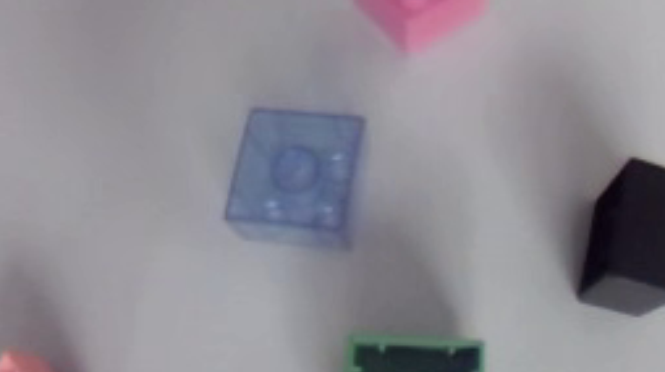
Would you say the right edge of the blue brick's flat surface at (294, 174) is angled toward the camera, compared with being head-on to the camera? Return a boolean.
true
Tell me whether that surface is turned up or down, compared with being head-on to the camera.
up
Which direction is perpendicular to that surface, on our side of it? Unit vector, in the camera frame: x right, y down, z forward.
[-0.11, -0.39, -0.91]
